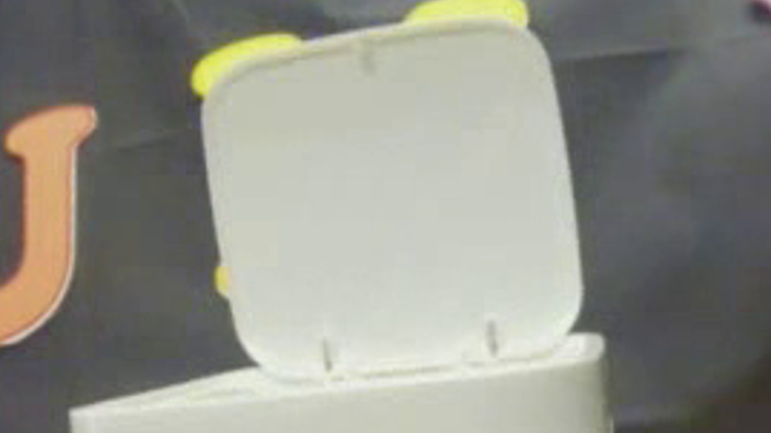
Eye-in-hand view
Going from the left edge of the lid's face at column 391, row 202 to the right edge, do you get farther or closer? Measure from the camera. closer
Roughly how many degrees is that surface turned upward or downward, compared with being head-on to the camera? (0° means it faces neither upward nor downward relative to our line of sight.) 3° upward
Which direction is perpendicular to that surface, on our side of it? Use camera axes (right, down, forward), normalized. [-0.24, -0.04, -0.97]
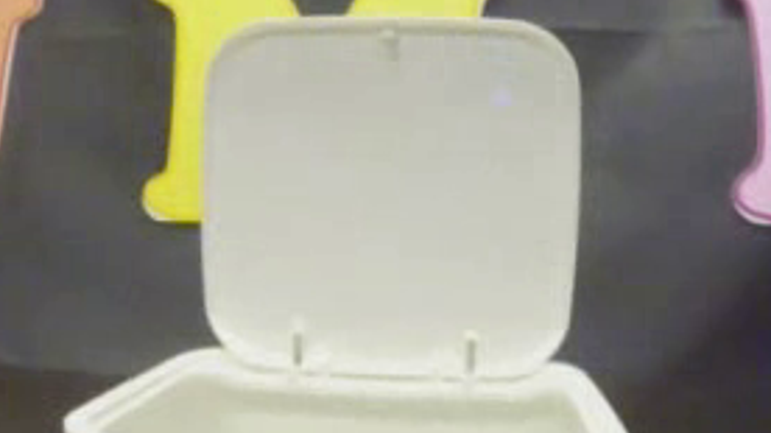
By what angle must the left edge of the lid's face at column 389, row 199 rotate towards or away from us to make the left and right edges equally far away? turn it 6° towards us
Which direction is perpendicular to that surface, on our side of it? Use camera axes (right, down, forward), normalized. [-0.10, 0.09, -0.99]
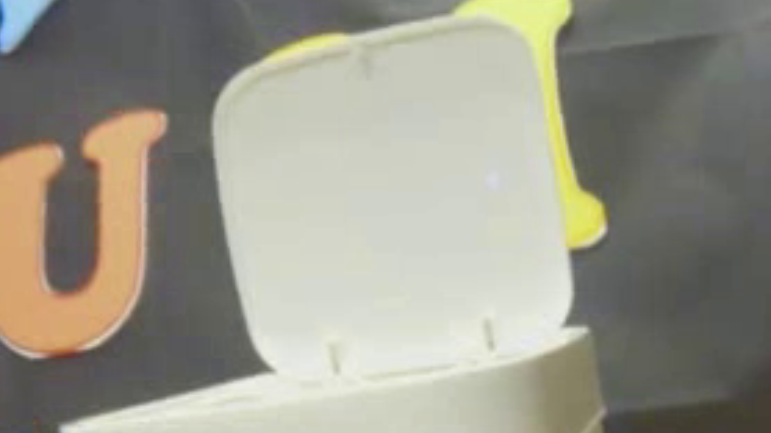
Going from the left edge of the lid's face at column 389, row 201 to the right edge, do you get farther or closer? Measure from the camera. closer
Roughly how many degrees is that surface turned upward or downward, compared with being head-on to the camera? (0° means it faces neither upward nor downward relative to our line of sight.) 2° upward
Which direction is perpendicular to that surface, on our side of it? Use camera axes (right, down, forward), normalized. [-0.35, -0.01, -0.94]
